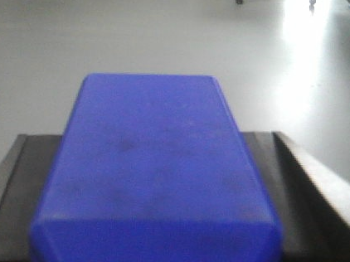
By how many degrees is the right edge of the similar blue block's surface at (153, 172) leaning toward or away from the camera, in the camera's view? away from the camera by 1 deg
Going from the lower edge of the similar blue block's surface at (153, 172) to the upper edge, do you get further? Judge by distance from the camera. yep
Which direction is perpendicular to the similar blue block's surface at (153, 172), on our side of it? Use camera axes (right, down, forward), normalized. (0.04, -0.81, -0.58)
